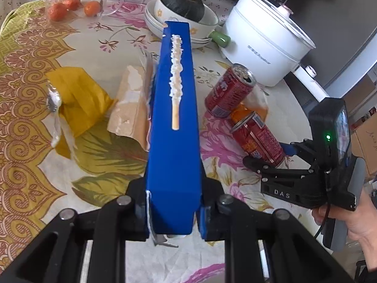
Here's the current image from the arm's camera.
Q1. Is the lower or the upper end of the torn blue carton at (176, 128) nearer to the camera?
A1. Lower.

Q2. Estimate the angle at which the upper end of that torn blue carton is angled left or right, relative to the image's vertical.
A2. 0 deg.

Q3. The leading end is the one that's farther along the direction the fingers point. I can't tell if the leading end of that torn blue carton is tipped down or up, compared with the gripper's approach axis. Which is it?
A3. Up.

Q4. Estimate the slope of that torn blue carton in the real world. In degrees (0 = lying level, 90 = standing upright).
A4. 2 deg.

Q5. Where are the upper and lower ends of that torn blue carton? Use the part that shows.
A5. (177, 21) and (175, 234)

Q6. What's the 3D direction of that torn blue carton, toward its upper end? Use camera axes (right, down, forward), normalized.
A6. x=-0.02, y=-0.89, z=0.45

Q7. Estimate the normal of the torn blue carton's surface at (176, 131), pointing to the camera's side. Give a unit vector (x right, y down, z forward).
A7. x=0.07, y=-0.47, z=-0.88

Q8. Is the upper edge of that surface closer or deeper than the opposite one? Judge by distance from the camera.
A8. Deeper.

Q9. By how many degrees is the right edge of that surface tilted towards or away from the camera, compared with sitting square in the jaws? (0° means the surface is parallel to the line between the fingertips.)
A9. Towards by 1 deg.

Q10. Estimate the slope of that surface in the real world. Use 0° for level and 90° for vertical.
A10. 21 deg.

